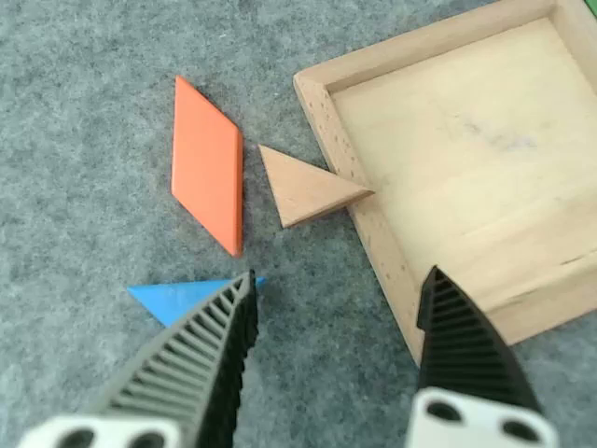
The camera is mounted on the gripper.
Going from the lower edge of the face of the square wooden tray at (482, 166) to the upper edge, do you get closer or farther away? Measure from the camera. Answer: Farther away
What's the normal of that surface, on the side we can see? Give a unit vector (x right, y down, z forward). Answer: x=0.02, y=-0.21, z=-0.98
